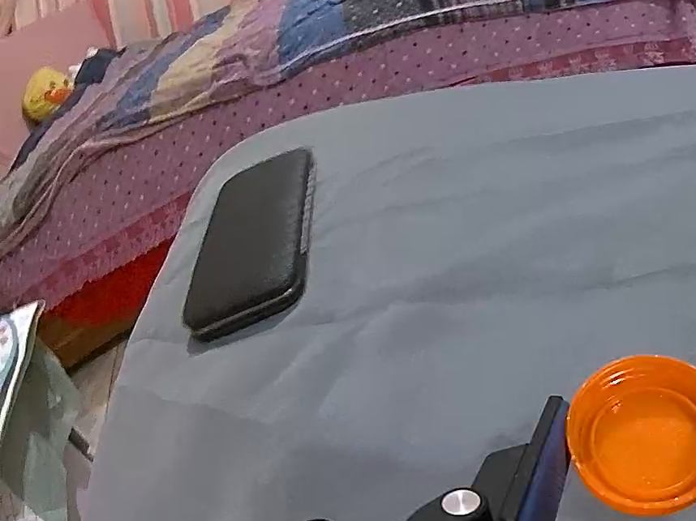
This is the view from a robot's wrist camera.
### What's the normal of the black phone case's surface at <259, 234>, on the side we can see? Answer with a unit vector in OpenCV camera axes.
(-0.36, -0.72, -0.60)

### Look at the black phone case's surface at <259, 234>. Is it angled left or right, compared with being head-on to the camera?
left

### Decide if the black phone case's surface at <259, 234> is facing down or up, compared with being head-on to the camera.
up

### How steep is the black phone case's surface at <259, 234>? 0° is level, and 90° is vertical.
2°

